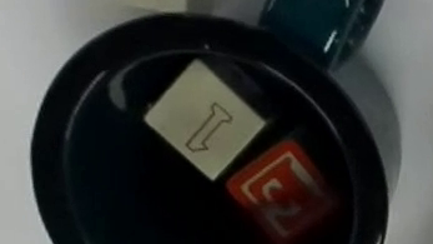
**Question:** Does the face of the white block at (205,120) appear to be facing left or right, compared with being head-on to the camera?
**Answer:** Left

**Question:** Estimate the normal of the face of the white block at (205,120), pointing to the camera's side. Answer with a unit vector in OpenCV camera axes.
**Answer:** (-0.21, 0.06, -0.98)

